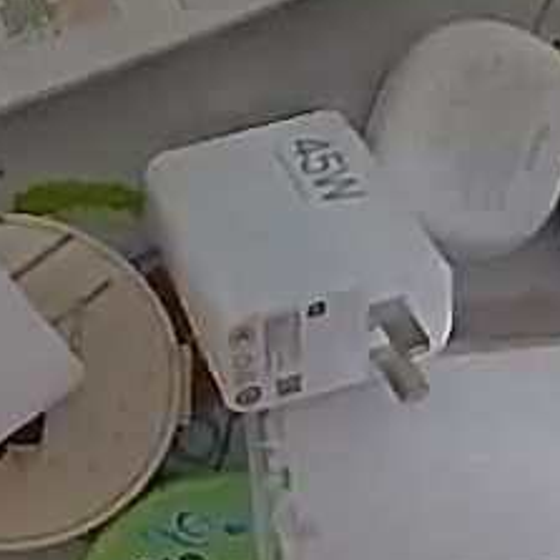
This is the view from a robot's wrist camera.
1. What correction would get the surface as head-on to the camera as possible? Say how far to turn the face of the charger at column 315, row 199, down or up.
Turn it 45 degrees down
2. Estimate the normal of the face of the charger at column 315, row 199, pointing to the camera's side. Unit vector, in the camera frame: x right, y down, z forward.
x=-0.04, y=-0.67, z=-0.74
